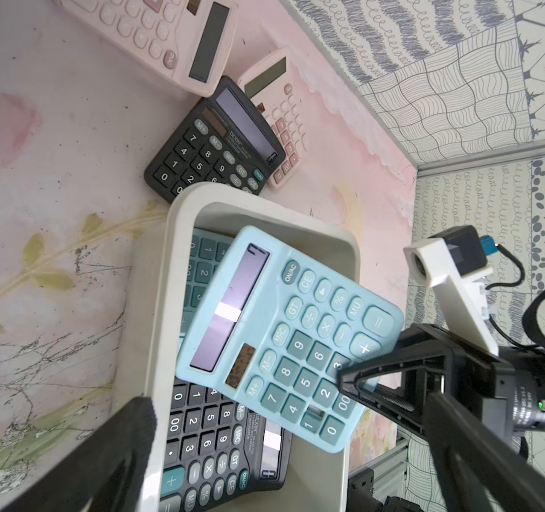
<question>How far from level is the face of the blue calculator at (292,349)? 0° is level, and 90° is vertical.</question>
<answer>46 degrees</answer>
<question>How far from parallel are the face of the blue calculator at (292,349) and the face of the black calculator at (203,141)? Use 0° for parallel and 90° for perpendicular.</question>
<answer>42 degrees</answer>
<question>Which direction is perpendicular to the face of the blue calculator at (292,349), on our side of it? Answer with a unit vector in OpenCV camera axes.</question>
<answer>[-0.05, 0.04, -1.00]</answer>
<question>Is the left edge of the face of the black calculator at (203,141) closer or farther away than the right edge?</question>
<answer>Closer</answer>
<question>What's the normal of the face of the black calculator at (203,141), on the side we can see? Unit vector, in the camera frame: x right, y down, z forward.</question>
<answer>[0.63, 0.10, -0.77]</answer>
